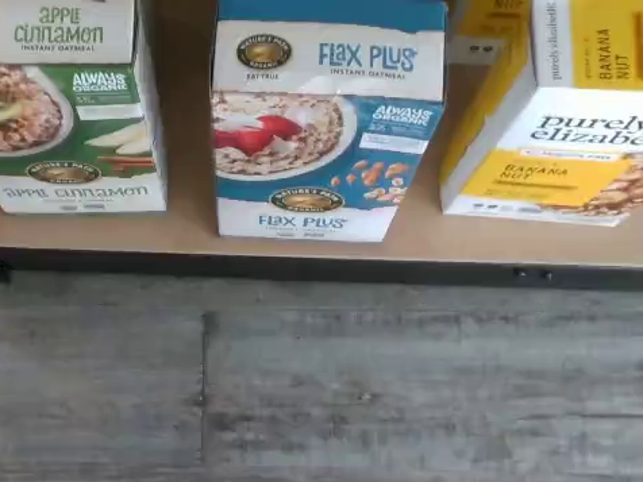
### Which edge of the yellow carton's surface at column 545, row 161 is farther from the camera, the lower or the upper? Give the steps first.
Normal (right, down, forward): (-0.06, 0.94, -0.32)
Result: lower

